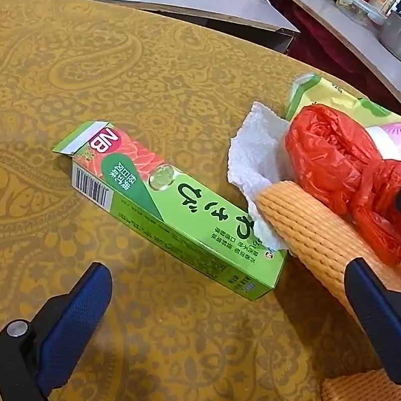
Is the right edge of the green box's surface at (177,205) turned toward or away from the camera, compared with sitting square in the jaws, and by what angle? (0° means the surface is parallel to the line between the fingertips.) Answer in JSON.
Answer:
{"direction": "away", "degrees": 19}
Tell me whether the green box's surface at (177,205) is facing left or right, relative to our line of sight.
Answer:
right
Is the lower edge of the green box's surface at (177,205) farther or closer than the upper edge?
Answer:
closer
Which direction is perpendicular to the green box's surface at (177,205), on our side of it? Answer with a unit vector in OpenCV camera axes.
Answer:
[0.28, -0.48, -0.83]
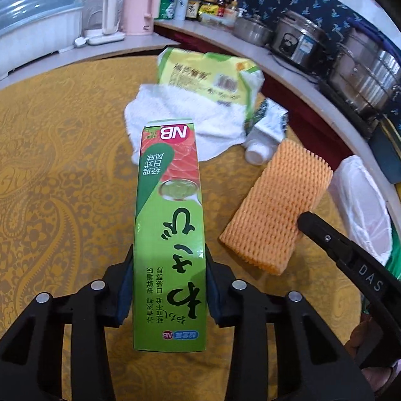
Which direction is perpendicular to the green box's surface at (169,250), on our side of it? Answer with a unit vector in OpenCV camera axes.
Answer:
[0.06, -0.38, -0.92]
